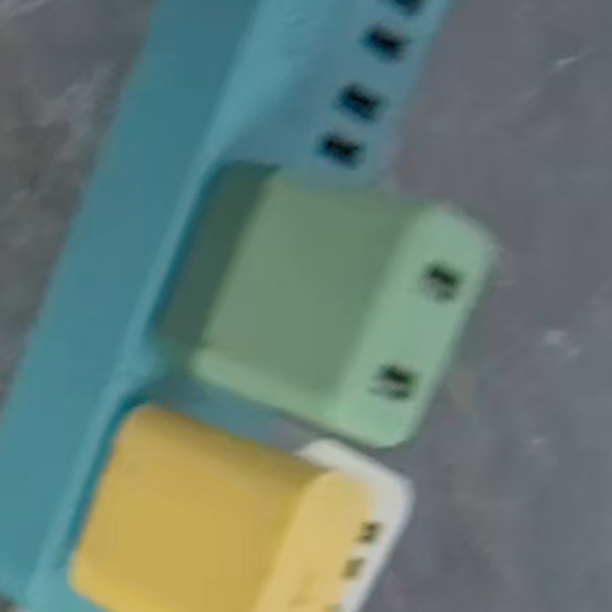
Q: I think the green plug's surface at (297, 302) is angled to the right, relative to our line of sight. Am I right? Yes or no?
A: No
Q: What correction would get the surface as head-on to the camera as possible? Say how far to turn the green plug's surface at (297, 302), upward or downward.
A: Turn it downward by 18 degrees
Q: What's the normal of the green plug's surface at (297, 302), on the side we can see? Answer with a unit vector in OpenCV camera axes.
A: x=-0.47, y=-0.27, z=-0.84
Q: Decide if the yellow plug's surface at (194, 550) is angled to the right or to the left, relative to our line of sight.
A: To the left
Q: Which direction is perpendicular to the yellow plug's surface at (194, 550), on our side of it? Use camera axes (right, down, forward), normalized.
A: x=-0.47, y=-0.20, z=-0.86
